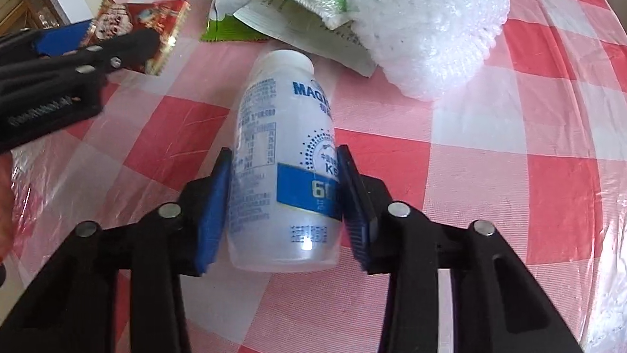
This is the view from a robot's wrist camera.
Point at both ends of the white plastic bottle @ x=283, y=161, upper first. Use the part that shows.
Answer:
x=284, y=49 and x=282, y=272
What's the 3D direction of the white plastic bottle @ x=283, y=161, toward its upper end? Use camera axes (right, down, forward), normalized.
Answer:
x=-0.05, y=-0.92, z=0.39
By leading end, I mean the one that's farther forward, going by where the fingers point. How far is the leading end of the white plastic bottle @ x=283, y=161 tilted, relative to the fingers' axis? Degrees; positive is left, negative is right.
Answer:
0
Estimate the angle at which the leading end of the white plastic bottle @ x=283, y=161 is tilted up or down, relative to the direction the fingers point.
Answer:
Up by 33 degrees.
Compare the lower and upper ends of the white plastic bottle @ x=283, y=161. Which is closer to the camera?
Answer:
The lower end.
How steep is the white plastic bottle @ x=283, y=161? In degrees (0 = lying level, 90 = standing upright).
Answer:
0 degrees.
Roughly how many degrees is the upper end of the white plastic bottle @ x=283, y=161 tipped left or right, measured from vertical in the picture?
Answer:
Right by 1 degree.
